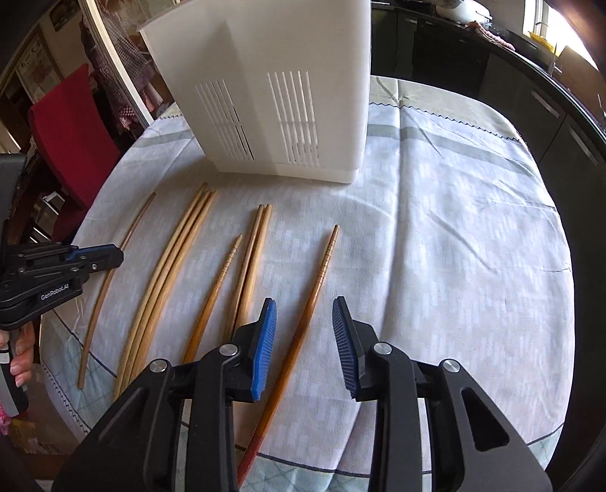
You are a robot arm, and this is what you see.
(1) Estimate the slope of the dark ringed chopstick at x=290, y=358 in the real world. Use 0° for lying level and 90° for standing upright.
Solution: 1 deg
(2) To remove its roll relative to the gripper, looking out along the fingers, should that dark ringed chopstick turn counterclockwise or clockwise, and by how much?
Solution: Turn it 25 deg counterclockwise
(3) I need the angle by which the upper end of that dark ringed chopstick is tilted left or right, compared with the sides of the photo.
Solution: 21 deg right
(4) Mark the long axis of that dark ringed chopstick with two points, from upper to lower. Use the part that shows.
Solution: x=338, y=225 and x=237, y=483
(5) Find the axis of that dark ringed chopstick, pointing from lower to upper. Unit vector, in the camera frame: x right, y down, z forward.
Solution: (0.34, -0.86, 0.37)
